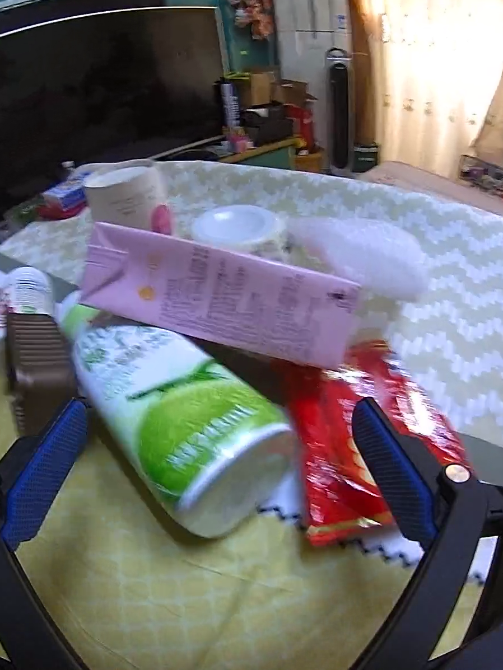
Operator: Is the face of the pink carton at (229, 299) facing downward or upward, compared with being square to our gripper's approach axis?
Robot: Upward
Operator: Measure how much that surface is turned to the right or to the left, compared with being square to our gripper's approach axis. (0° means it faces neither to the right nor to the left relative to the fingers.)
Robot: 7 deg to the left
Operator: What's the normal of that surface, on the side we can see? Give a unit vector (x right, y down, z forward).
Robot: (-0.02, 0.08, -1.00)
